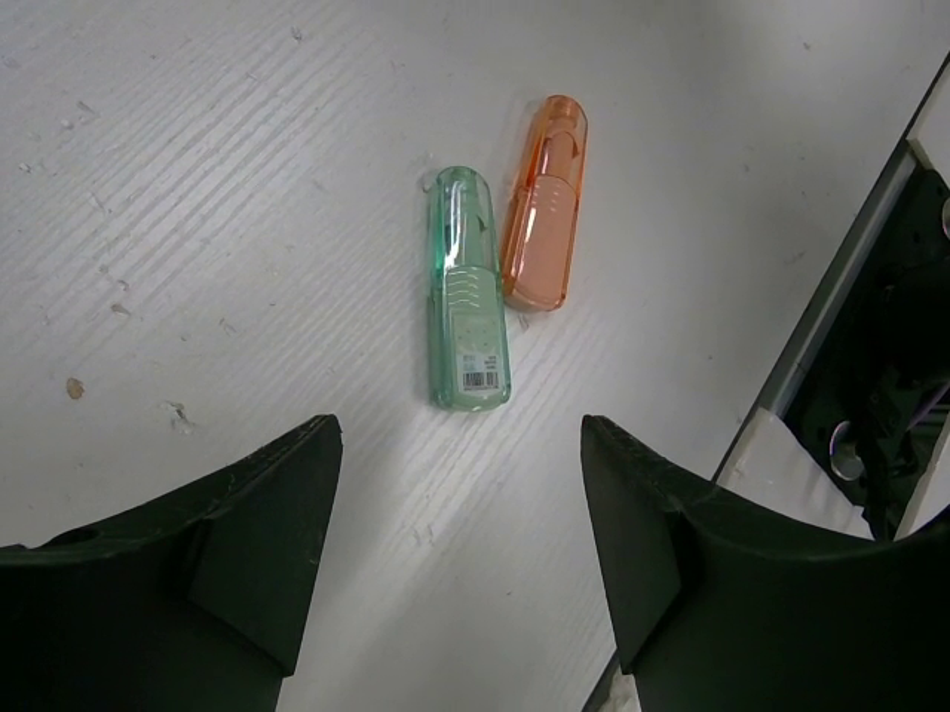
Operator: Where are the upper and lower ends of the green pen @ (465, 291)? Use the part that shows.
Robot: (458, 166) and (472, 410)
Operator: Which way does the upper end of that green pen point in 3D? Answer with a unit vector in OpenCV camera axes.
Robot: (-0.06, -0.99, 0.09)
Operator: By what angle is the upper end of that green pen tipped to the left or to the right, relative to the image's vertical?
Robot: Left by 3 degrees
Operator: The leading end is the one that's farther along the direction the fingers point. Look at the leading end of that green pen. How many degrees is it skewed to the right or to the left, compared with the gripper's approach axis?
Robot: Left by 4 degrees
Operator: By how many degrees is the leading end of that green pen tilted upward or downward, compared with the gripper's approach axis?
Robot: Up by 35 degrees
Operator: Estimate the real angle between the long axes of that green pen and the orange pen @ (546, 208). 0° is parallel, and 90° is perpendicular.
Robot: 16 degrees
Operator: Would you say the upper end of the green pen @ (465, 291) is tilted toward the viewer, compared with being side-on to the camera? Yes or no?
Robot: No
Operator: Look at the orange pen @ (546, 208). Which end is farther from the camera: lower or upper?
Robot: Upper
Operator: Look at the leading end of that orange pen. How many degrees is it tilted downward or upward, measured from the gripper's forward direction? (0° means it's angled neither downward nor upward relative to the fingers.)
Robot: Up by 29 degrees
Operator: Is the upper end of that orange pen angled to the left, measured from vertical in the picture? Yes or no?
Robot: No
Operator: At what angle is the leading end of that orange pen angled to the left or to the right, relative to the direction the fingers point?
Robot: Right by 13 degrees
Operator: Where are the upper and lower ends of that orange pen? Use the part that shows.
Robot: (567, 96) and (527, 310)
